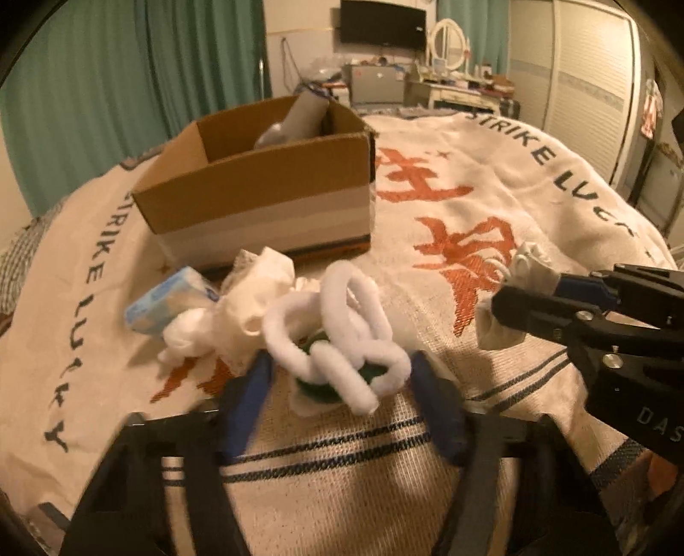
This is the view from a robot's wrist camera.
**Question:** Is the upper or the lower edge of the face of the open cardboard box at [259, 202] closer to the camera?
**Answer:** Upper.

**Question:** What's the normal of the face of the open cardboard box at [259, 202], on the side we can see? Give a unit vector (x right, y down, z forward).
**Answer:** (0.19, 0.72, -0.66)

